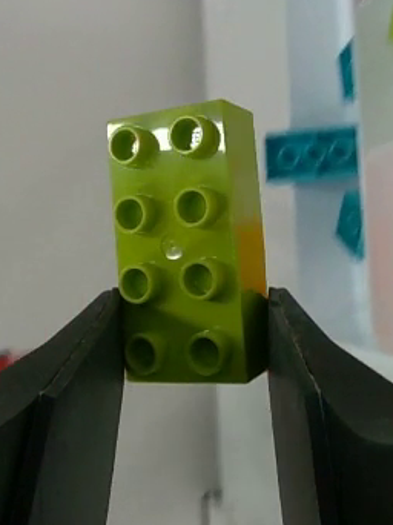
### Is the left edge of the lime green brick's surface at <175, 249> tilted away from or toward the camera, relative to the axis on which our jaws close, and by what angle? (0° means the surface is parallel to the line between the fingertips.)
17° away from the camera

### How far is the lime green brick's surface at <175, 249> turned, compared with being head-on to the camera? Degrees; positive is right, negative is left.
-22

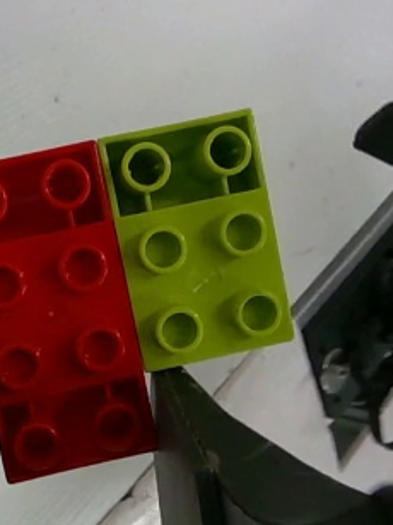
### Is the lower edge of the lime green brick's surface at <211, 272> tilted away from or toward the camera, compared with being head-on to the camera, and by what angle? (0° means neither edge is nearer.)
4° away from the camera

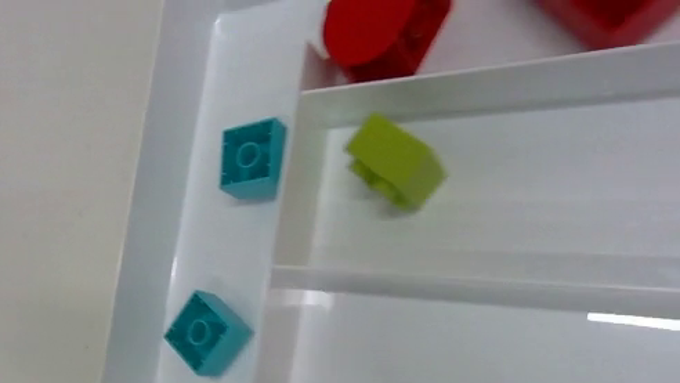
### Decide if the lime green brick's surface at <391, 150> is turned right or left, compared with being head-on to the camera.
left

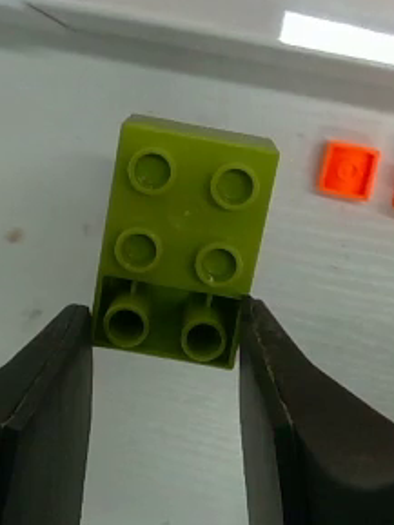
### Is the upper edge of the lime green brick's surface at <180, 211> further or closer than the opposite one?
closer

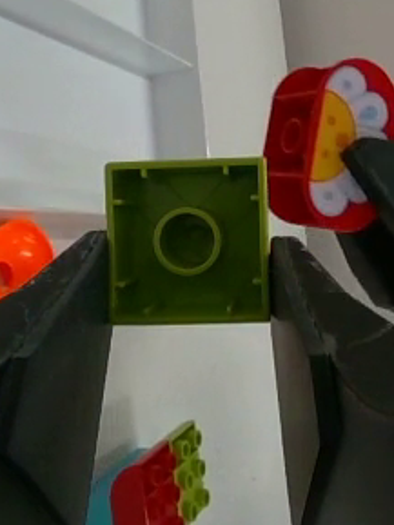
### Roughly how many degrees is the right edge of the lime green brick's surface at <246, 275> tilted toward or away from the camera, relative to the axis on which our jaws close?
5° toward the camera

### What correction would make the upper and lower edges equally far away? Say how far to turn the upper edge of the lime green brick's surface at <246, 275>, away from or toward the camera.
0°

